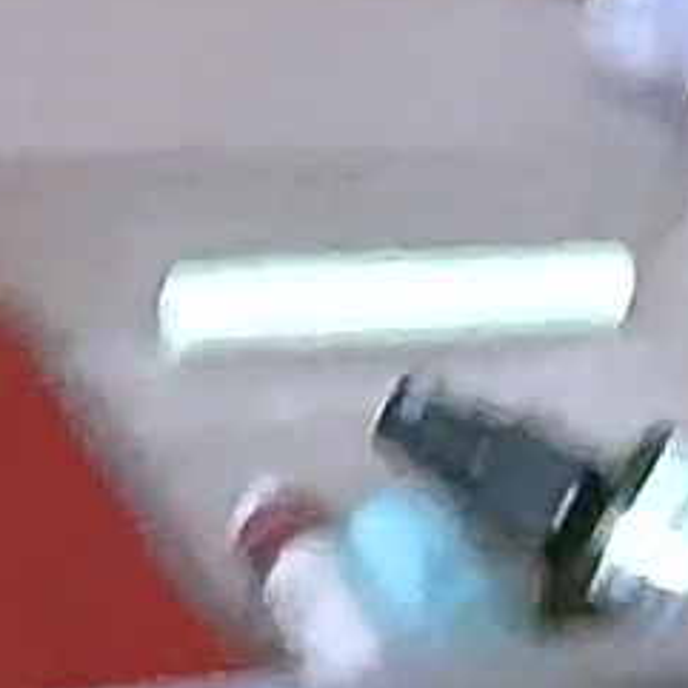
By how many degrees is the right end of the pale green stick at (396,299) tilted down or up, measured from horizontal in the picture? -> up by 2 degrees
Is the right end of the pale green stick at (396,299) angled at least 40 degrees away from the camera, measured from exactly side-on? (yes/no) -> no
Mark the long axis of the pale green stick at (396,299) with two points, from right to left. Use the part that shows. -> (636,288) and (155,309)
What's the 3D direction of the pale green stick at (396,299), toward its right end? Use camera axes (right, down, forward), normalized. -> [0.90, -0.05, 0.44]
